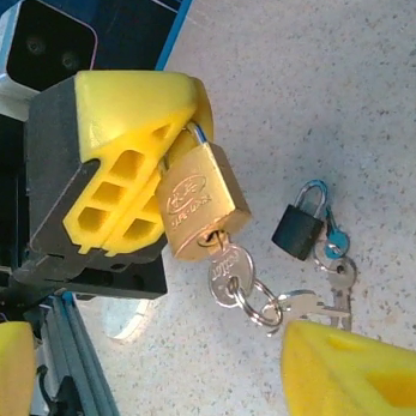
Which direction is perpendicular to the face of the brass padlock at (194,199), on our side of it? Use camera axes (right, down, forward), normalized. (-0.64, -0.24, -0.73)
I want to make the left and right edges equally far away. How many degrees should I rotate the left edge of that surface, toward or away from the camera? turn it toward the camera by 43°
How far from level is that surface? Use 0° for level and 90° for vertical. 18°
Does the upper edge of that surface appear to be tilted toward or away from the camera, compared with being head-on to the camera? away from the camera
